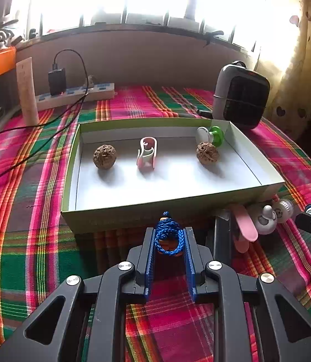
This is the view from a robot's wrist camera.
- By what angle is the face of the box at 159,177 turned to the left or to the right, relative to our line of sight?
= right by 8°
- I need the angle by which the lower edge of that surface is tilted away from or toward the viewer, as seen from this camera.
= toward by 44°
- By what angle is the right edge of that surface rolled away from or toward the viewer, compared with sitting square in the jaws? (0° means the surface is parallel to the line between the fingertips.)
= away by 8°
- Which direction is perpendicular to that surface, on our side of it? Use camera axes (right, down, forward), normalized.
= [0.09, -0.68, -0.73]
